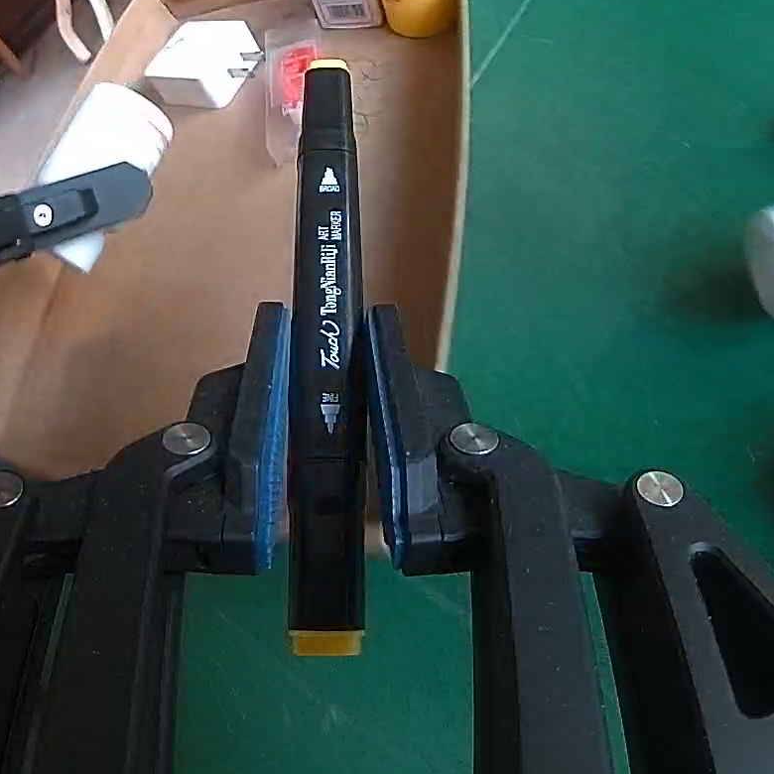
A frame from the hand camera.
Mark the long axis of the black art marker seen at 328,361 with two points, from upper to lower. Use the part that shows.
327,61 and 327,656
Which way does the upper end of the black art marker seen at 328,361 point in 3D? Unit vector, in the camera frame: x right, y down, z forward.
(-0.05, -0.94, 0.35)
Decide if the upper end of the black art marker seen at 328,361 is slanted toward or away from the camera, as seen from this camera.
Away
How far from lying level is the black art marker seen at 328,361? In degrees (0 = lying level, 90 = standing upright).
1°
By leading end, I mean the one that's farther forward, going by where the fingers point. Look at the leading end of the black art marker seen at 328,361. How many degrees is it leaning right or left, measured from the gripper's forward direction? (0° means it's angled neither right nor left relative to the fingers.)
0°
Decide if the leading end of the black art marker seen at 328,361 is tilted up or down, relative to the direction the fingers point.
Up
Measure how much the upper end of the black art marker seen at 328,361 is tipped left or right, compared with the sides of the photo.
0°
